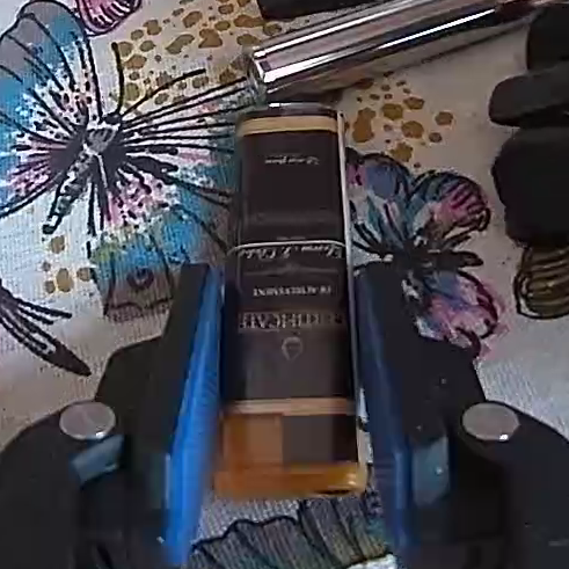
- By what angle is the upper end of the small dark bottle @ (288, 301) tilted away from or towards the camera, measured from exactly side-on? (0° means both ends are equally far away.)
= 26 degrees away from the camera
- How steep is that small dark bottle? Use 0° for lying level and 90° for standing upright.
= 1 degree
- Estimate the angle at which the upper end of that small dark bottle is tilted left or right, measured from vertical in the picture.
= 0 degrees
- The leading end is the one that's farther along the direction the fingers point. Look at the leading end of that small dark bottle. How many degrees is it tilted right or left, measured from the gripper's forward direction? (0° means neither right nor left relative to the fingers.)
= 0 degrees
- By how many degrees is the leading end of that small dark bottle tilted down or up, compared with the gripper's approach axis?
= 35 degrees up
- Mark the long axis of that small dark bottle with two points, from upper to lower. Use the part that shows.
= (288, 103) and (289, 498)
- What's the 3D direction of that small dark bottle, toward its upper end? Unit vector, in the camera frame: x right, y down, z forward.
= (0.00, -0.90, 0.43)
